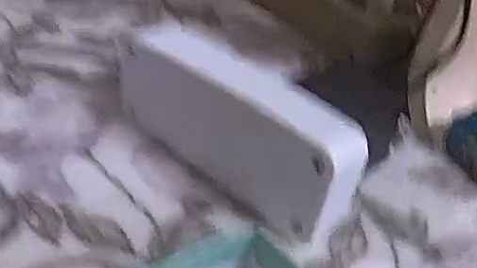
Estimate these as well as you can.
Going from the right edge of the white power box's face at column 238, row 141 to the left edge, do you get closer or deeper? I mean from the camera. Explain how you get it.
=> Normal (right, down, forward): x=-0.63, y=0.30, z=-0.72
Result: deeper
